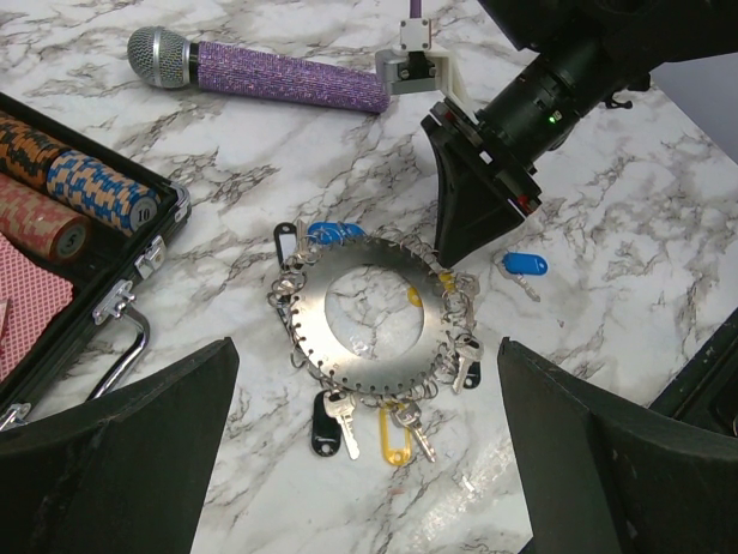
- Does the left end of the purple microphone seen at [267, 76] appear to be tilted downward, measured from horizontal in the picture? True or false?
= False
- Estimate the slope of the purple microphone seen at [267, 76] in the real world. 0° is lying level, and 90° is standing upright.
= 3°
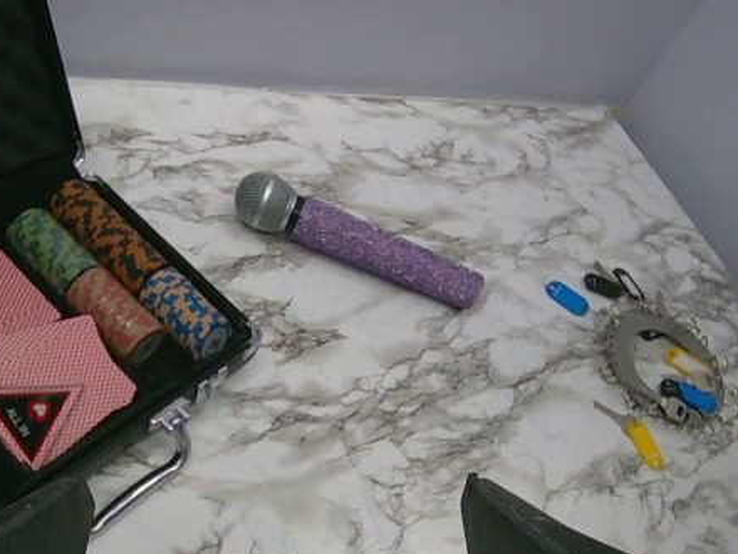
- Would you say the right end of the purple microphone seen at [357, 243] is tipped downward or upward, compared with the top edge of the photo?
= Downward
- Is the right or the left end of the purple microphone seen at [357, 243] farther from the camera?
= The right end
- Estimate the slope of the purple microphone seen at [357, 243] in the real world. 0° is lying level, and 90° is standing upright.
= 3°
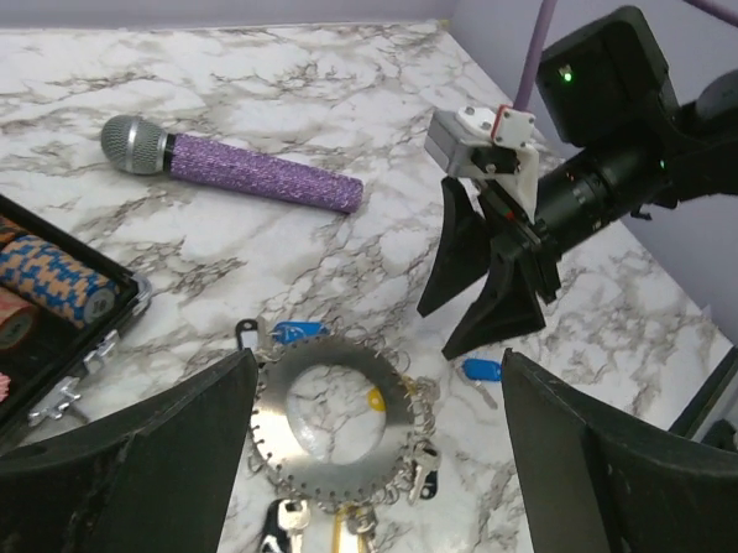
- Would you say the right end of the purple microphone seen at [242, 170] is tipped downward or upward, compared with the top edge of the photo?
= Downward
